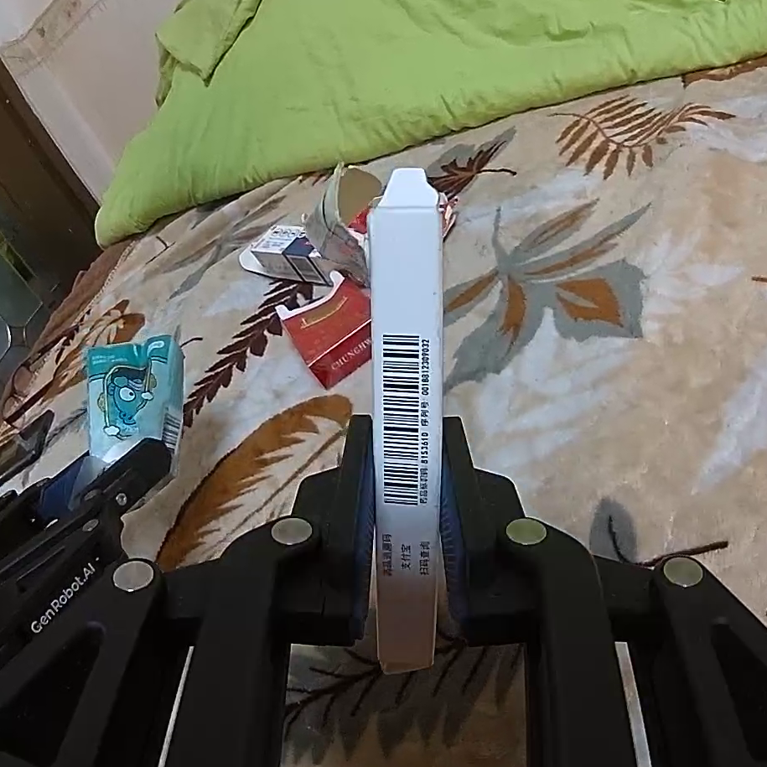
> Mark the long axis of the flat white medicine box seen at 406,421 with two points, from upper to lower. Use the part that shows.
404,167 and 408,672
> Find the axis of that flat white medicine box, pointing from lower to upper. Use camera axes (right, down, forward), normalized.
[-0.02, -0.96, -0.28]
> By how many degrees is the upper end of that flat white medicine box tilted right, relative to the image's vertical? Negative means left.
0
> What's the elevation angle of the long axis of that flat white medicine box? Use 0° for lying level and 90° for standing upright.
52°
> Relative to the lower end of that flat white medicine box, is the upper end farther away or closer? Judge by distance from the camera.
closer
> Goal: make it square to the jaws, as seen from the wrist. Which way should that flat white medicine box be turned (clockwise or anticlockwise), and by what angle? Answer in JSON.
{"turn": "clockwise", "degrees": 1}
